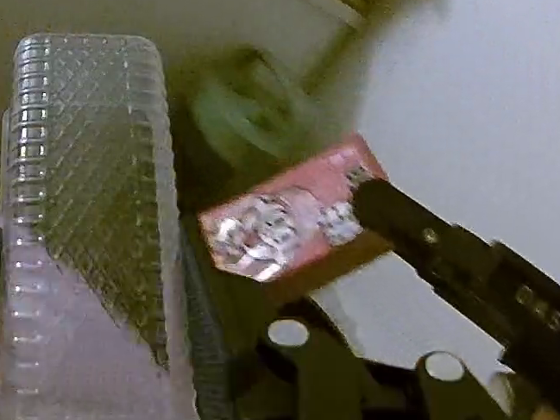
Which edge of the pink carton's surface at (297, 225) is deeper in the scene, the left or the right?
left

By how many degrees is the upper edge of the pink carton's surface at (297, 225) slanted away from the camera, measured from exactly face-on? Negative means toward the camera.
17

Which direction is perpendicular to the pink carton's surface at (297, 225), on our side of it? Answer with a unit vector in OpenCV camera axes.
[-0.18, -0.32, -0.93]

